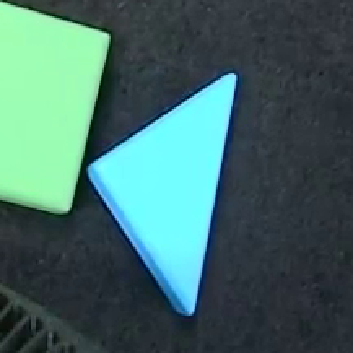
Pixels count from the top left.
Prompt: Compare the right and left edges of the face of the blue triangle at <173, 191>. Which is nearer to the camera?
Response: The left edge.

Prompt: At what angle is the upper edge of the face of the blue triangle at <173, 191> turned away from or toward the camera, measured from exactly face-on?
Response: Away from the camera by 3°.

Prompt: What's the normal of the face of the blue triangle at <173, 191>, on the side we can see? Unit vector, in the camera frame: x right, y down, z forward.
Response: (0.33, -0.07, -0.94)

